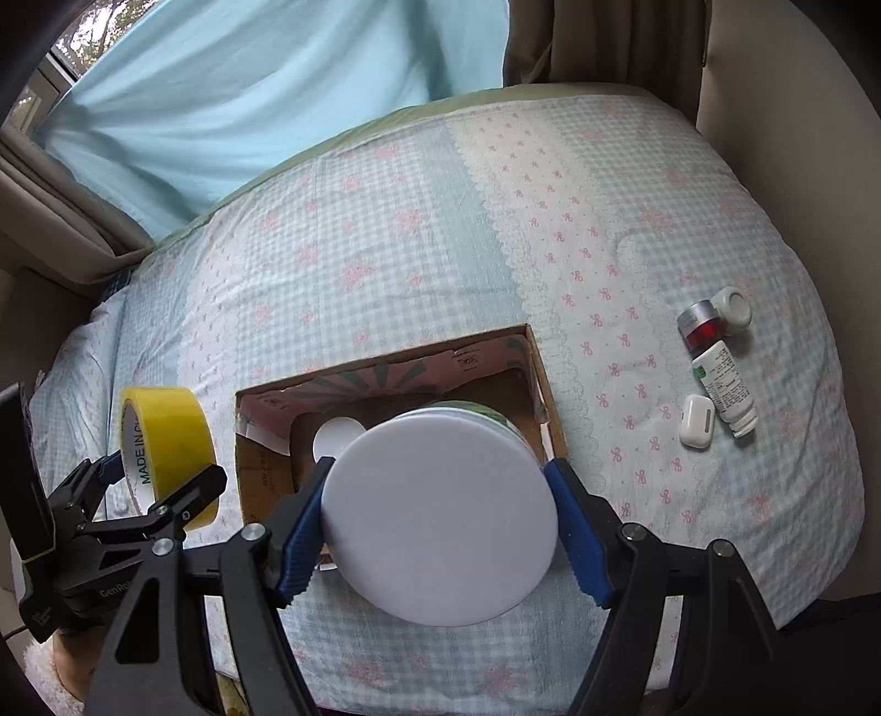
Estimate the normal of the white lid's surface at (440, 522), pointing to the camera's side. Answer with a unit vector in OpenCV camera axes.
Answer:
(-0.18, -0.15, -0.97)
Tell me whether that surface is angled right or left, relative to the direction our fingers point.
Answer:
Left.
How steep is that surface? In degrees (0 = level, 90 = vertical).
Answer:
9 deg.
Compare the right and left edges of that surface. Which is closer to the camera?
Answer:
Right.
